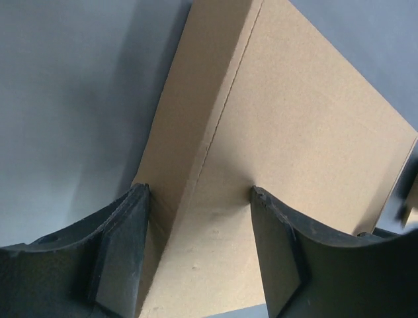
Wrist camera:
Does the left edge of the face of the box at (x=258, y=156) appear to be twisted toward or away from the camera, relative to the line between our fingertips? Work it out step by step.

Normal (right, down, forward): (0.55, 0.31, -0.77)
Line between the fingertips: (1.00, 0.00, 0.02)
Result: Toward the camera.

